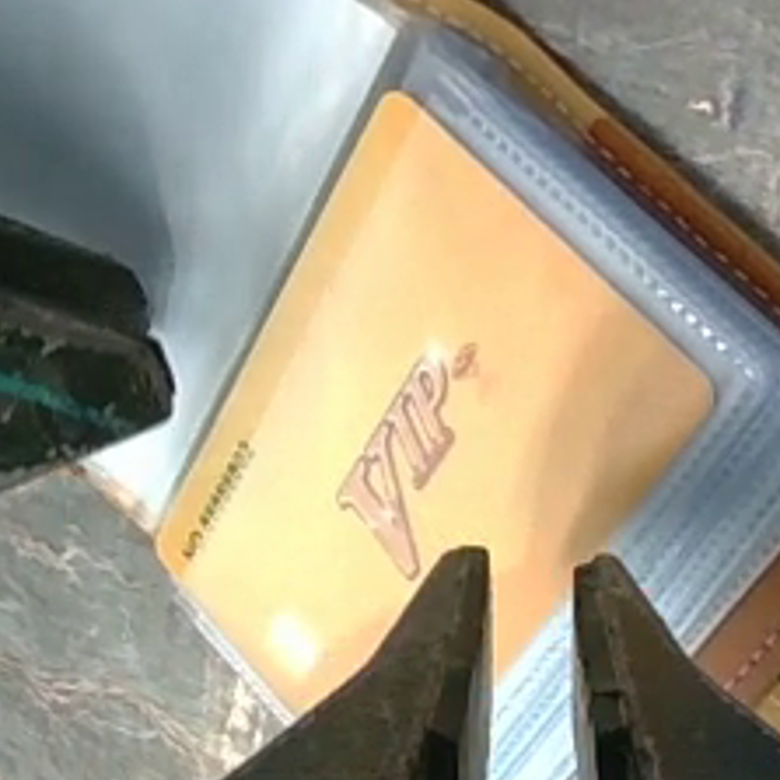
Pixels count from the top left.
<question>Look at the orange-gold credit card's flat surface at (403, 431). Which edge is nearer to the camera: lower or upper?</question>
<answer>Upper</answer>
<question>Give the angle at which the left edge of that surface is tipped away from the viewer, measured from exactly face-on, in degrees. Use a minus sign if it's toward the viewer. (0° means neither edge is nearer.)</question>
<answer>42</answer>
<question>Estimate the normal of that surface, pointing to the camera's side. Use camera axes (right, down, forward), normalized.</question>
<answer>(-0.66, 0.20, -0.72)</answer>
